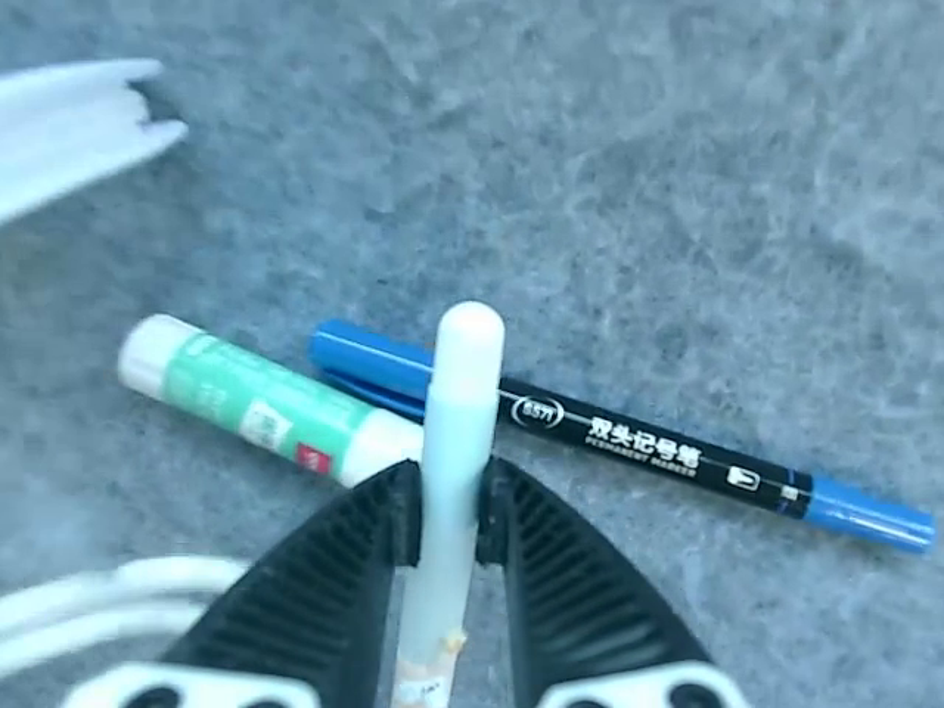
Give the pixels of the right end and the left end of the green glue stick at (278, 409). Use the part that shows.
(416, 469) and (123, 342)
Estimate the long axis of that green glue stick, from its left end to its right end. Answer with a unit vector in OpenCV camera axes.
x=0.91, y=0.36, z=-0.19
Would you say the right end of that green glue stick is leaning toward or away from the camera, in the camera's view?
Toward the camera
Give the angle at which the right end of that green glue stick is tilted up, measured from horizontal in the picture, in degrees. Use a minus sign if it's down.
-23
